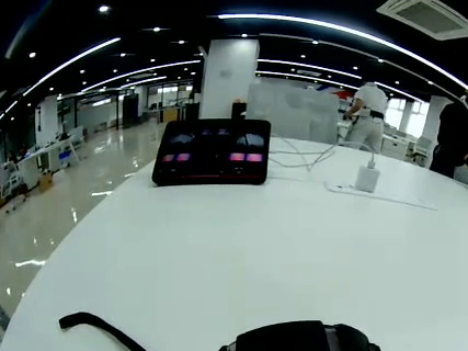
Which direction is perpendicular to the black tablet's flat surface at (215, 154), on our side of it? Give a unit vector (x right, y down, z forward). (-0.06, -0.40, -0.92)
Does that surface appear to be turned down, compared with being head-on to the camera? no
